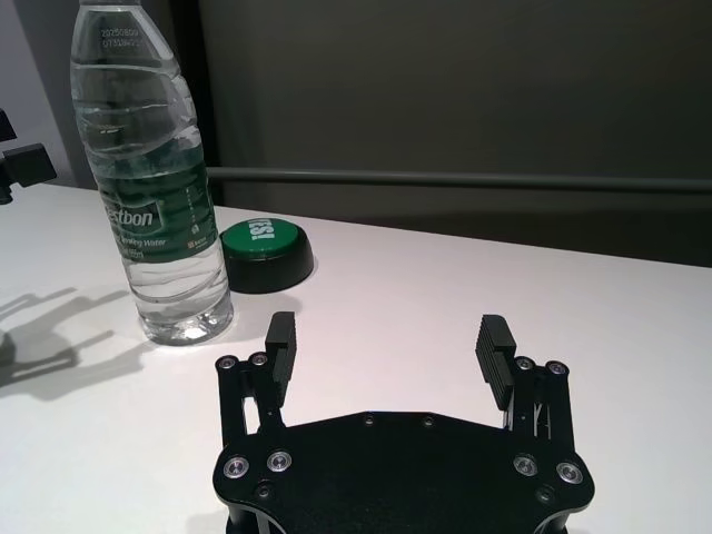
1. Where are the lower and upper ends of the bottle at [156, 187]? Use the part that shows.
[198, 342] and [104, 0]
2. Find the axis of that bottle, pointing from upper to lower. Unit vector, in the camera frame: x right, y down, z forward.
(0.04, 0.88, 0.48)
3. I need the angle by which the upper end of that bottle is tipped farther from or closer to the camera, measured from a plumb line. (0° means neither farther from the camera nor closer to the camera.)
3 degrees farther
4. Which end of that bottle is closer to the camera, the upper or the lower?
Upper
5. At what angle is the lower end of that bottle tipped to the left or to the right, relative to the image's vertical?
15 degrees right
